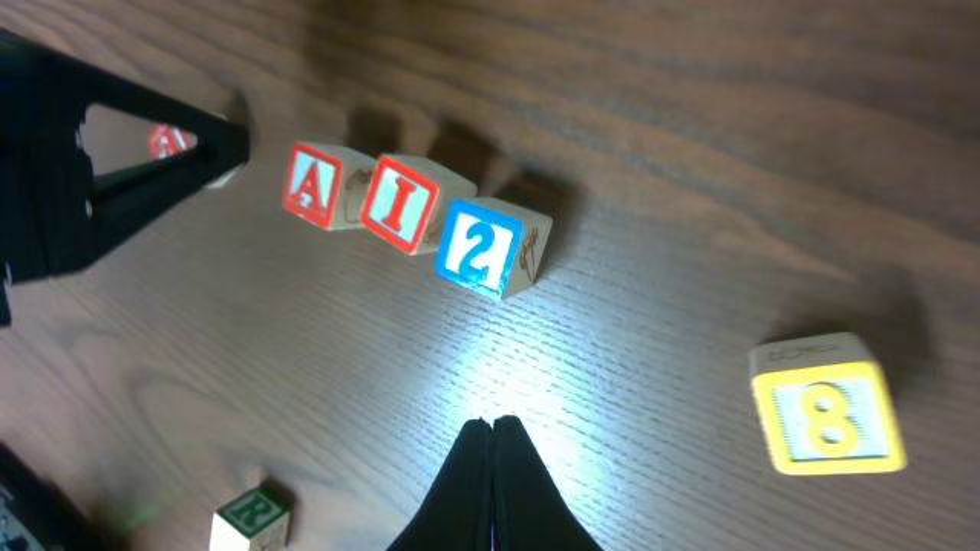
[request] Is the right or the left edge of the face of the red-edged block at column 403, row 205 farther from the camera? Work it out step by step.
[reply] Normal (right, down, forward): [-0.44, 0.14, -0.89]
Result: Left
